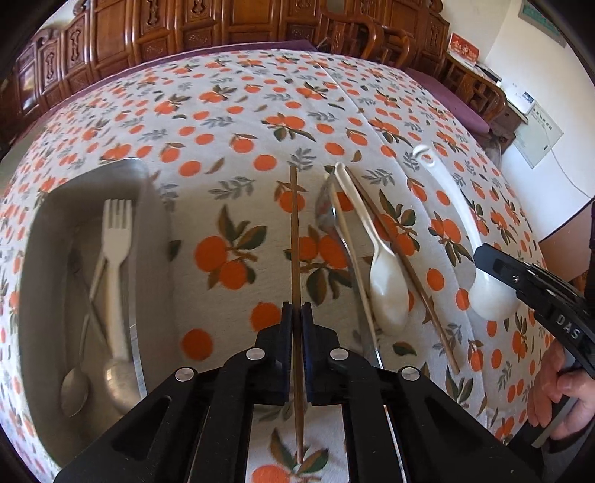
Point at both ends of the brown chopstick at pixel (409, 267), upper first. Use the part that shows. (345, 167) and (457, 374)
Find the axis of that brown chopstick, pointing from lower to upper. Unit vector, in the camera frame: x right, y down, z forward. x=-0.43, y=-0.84, z=0.33
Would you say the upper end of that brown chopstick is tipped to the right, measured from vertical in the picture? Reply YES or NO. NO
